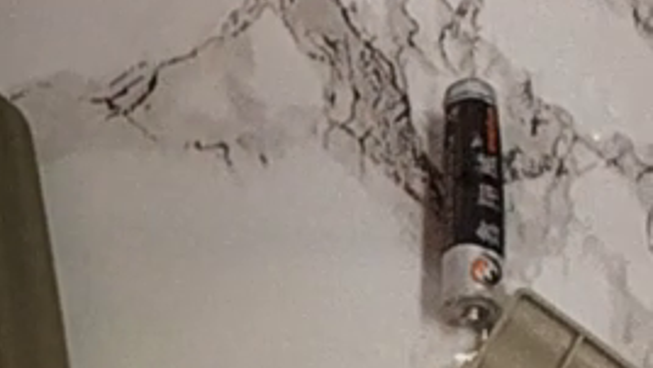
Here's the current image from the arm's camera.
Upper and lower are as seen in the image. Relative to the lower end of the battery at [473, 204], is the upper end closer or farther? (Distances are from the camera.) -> farther
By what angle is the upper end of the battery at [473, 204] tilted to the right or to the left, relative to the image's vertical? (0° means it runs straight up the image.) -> 1° right
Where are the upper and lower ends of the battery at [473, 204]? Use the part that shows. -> [471, 79] and [467, 329]
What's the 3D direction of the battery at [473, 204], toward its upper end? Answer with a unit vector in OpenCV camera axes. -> (0.11, -0.81, 0.57)
